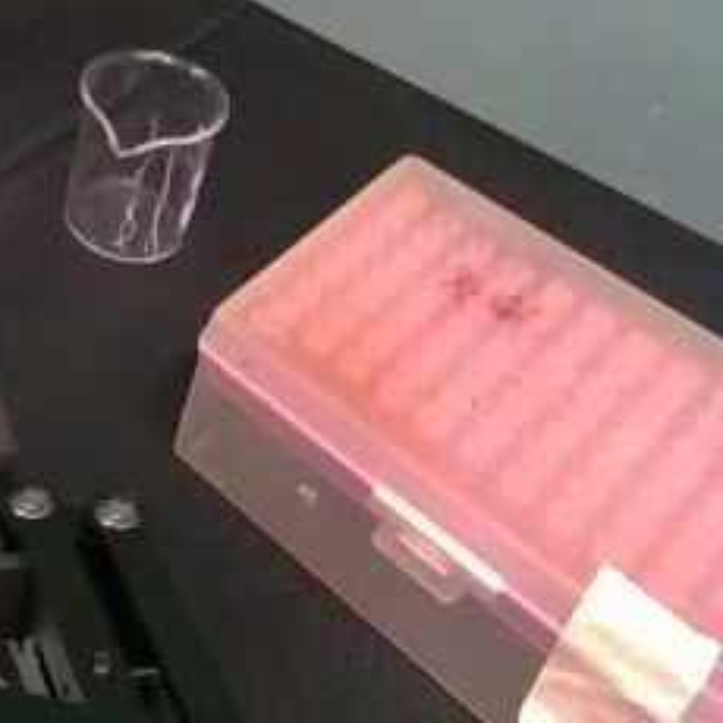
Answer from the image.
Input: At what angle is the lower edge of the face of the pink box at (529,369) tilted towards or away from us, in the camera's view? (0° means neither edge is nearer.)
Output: 39 degrees towards
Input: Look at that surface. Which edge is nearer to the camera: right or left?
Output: left
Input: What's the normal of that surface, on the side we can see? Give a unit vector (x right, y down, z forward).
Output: (0.32, -0.57, -0.76)
